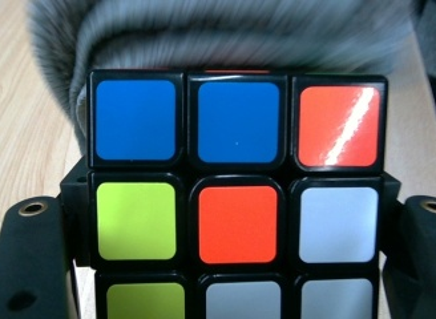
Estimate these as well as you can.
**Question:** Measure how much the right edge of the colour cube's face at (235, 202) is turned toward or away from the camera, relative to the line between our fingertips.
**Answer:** toward by 2 degrees

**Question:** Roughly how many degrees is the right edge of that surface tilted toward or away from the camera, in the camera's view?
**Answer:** away by 6 degrees

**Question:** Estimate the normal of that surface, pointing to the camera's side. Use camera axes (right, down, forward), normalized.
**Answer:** [0.05, 0.04, -1.00]

